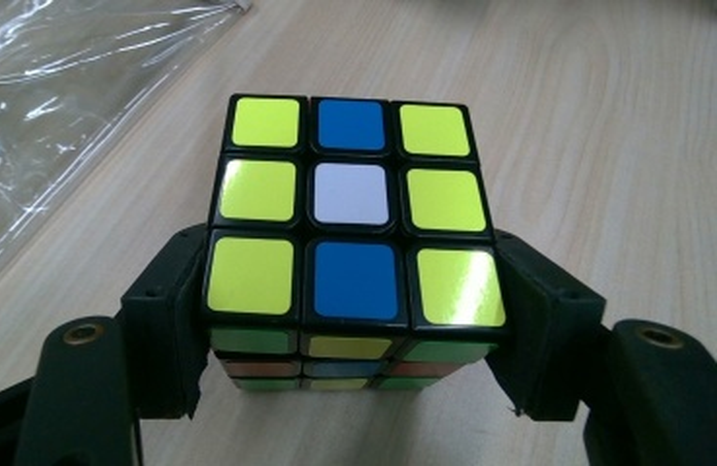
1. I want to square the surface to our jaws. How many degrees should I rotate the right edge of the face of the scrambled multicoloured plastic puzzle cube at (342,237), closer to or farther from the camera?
Turn it 1° closer to the camera.
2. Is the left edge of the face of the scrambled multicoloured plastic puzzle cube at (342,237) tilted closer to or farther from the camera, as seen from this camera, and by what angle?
6° closer.
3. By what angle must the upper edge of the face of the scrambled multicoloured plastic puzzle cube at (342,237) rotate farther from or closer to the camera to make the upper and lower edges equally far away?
Turn it 28° closer to the camera.
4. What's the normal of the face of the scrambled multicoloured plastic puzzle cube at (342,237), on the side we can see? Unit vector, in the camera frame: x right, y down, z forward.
[0.12, -0.47, -0.87]
